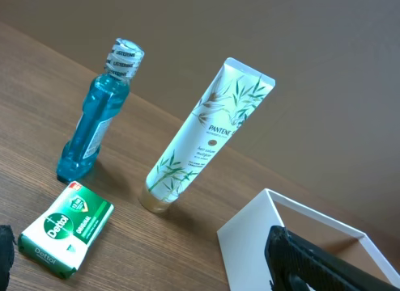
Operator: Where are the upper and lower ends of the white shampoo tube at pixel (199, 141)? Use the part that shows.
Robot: (255, 67) and (147, 208)
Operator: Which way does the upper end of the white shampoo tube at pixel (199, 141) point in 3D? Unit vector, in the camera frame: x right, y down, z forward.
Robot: [0.57, -0.76, -0.31]
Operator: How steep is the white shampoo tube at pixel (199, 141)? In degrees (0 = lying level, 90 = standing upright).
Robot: 84 deg
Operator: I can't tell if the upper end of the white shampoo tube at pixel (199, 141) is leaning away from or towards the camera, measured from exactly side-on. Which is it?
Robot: towards the camera
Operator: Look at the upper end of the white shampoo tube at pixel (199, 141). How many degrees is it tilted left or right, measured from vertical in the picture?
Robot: right by 37 deg
